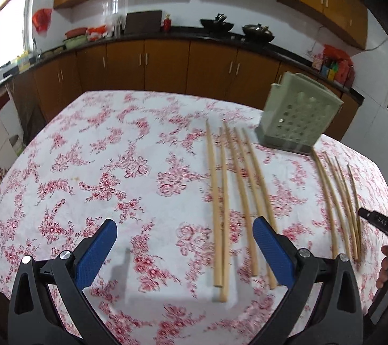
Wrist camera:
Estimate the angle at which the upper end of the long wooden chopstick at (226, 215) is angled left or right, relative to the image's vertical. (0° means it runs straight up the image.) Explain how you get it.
Ends: upper (220, 128); lower (224, 302)
Result: 1 deg left.
